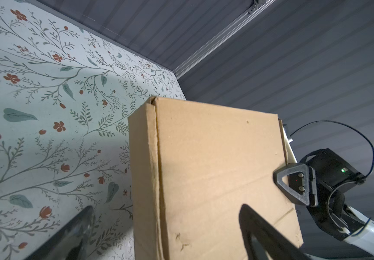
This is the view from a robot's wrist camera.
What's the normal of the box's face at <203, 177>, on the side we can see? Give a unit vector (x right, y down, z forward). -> [0.67, -0.17, -0.72]
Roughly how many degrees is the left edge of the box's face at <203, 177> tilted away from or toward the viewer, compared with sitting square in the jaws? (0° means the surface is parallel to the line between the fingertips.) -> Toward the viewer by 34°
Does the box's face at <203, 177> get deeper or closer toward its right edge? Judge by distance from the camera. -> Deeper
